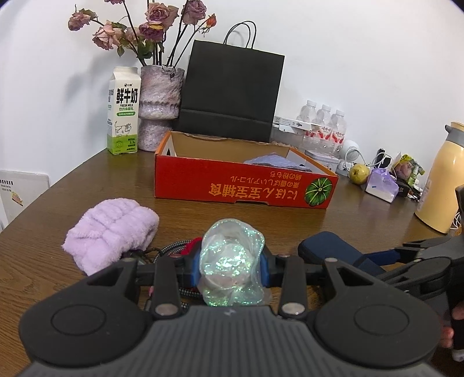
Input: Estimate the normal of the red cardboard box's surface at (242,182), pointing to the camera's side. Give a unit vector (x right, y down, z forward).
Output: [0.17, 0.46, -0.87]
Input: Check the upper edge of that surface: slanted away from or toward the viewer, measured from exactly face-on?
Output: Toward the viewer
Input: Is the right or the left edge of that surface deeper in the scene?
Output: The right edge
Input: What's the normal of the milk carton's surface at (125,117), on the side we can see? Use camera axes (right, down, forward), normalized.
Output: [0.69, 0.37, -0.63]
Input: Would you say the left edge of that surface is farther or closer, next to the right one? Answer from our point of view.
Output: Closer
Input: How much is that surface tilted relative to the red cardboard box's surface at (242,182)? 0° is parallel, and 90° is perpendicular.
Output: 34 deg
